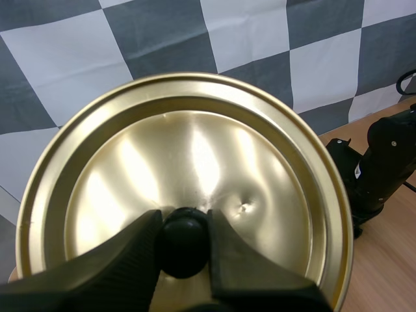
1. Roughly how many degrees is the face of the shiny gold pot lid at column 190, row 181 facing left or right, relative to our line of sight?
left by 4 degrees
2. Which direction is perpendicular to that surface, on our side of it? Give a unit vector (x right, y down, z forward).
x=-0.01, y=-0.13, z=-0.99
